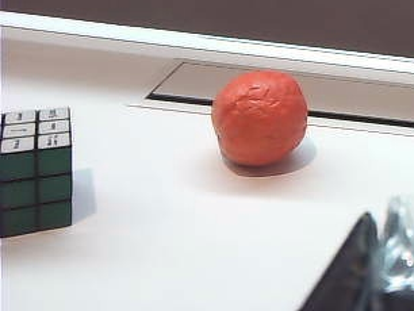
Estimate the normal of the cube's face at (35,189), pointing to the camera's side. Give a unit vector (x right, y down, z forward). x=0.37, y=0.44, z=-0.82
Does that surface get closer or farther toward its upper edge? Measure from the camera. closer
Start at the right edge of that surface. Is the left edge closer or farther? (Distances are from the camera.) closer
